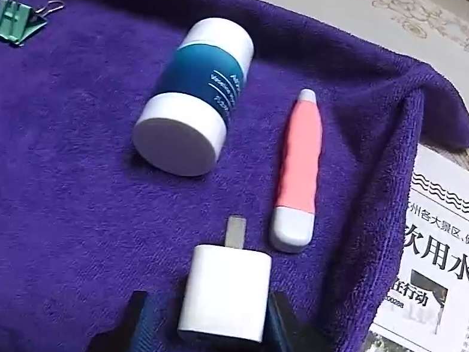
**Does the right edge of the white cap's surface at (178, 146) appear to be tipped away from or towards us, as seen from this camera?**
towards us

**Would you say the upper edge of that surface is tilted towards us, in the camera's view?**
yes

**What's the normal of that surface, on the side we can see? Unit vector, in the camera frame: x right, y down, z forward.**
x=-0.24, y=0.76, z=-0.61

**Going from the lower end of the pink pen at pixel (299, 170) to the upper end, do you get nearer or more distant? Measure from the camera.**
more distant

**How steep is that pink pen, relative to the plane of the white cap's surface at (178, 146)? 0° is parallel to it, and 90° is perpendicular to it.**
86°

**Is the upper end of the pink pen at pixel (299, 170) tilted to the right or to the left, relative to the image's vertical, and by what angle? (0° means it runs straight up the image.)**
to the right by 7°

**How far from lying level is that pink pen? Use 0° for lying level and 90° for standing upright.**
1°

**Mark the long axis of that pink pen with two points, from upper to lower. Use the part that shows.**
(307, 89) and (288, 252)

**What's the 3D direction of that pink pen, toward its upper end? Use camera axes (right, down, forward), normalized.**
x=0.19, y=-0.79, z=0.58

